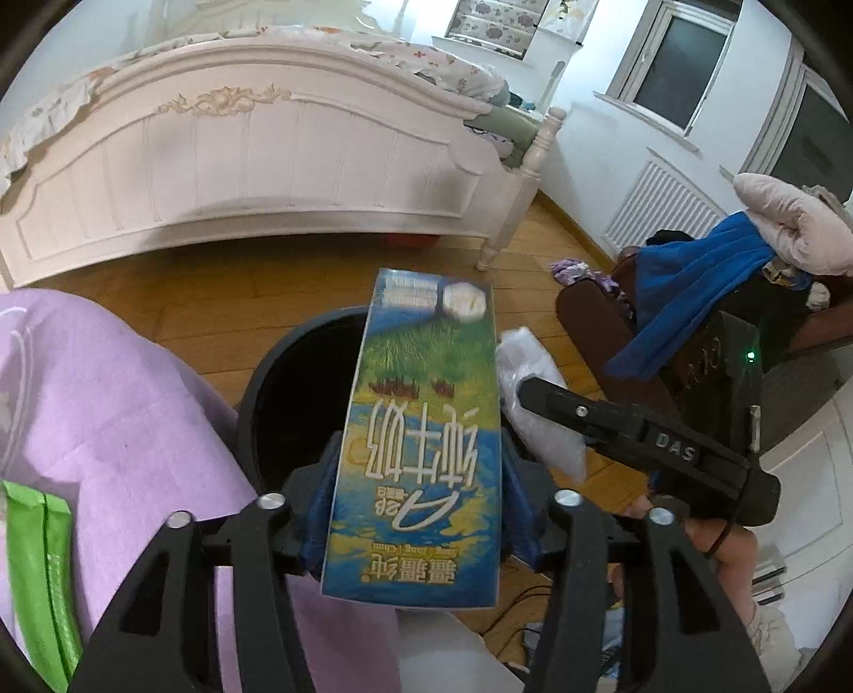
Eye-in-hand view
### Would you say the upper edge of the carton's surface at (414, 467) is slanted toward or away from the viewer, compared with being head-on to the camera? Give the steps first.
Normal (right, down, forward): (0.12, -0.54, -0.83)
Result: Away

